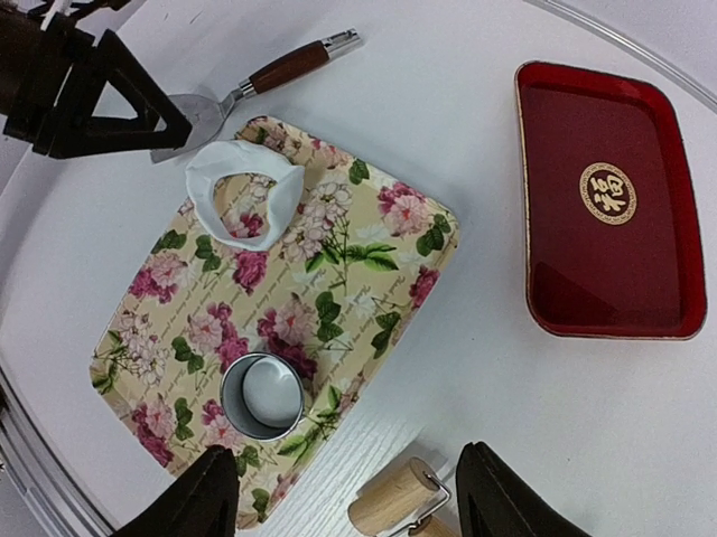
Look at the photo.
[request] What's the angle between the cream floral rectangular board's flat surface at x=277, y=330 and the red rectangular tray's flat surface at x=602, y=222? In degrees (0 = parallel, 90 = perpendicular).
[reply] 0 deg
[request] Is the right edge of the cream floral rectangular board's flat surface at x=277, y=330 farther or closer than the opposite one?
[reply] Closer
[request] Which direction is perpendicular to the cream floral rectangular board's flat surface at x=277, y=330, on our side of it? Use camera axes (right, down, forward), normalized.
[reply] x=-0.14, y=-0.22, z=-0.96
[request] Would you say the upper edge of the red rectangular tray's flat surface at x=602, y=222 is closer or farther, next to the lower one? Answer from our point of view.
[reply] Farther
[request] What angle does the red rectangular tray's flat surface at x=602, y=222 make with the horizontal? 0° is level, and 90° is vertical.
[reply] 0 deg
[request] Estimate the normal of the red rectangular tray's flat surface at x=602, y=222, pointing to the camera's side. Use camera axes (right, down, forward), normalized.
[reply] x=-0.15, y=-0.23, z=-0.96
